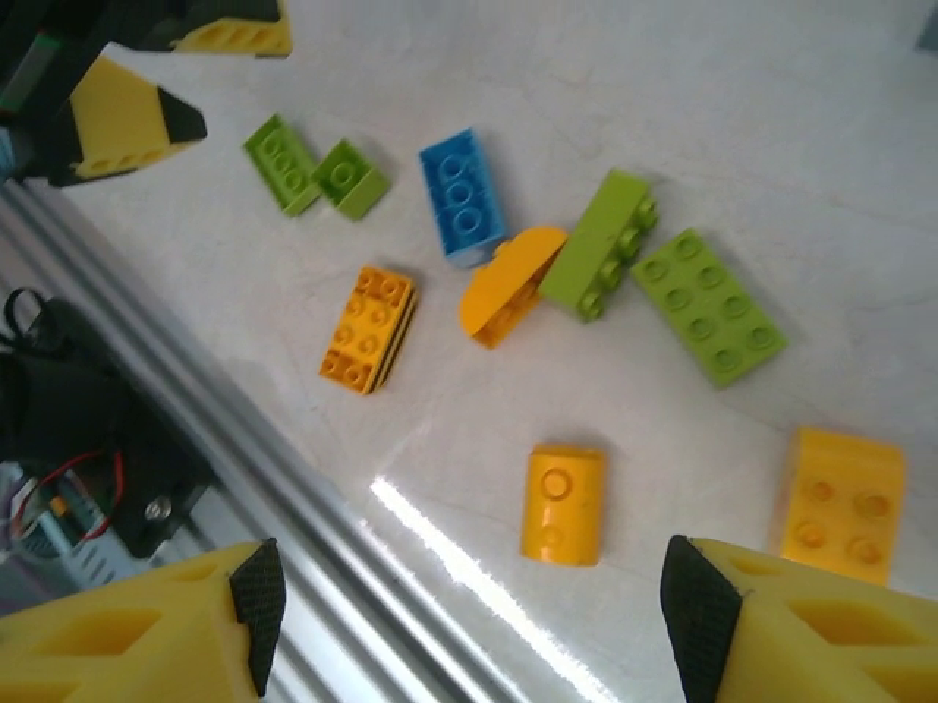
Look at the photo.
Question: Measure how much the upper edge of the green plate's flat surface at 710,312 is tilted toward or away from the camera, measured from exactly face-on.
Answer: 15 degrees away

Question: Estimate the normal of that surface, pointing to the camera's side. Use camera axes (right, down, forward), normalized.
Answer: x=-0.33, y=-0.20, z=-0.92

